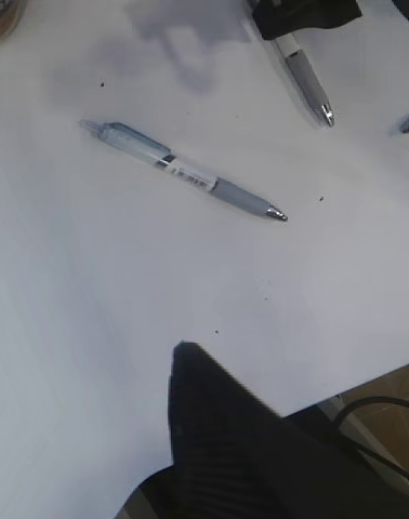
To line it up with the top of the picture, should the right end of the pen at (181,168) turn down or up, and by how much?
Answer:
Turn it 28 degrees up
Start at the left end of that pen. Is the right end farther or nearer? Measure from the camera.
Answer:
Farther
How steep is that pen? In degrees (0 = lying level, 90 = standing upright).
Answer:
2 degrees
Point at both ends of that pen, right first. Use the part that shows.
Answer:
(285,222) and (82,116)
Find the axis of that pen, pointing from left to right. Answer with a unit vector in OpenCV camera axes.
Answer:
(0.85, 0.45, 0.27)
